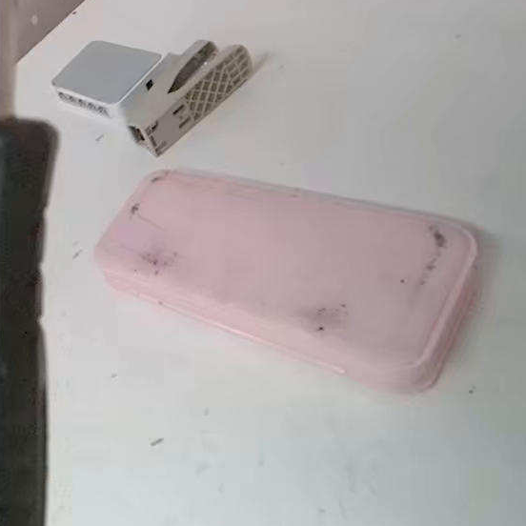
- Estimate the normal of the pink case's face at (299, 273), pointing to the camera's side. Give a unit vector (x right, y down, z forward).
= (-0.21, -0.61, -0.77)
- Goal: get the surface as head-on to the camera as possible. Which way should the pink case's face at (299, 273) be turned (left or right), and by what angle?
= turn it 12° right
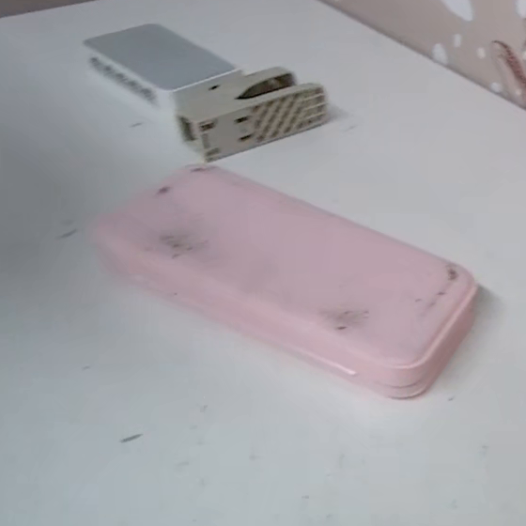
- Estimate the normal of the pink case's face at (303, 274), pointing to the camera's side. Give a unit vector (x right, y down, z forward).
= (-0.10, -0.77, -0.63)
